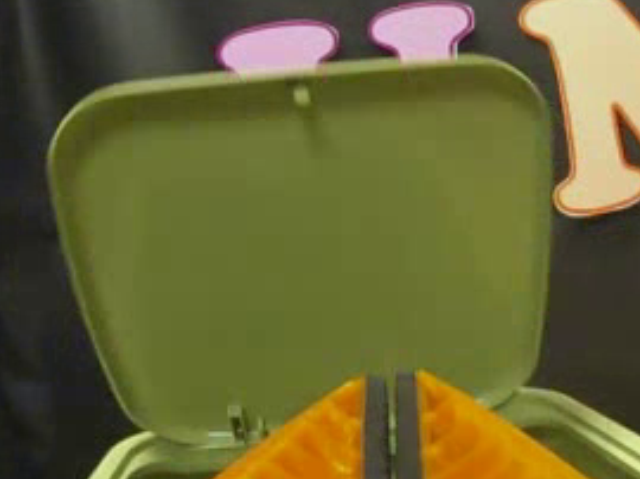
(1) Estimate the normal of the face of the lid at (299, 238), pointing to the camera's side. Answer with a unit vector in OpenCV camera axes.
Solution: x=0.01, y=0.27, z=-0.96
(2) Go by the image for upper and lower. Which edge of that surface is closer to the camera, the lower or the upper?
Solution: Upper
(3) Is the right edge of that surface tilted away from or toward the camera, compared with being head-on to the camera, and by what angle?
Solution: Toward by 1 deg
